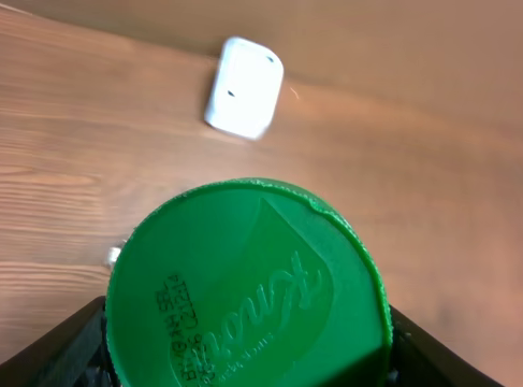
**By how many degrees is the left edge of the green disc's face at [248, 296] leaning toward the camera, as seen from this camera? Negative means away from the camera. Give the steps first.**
Normal (right, down, forward): [-0.05, -0.08, -1.00]
Result: -5

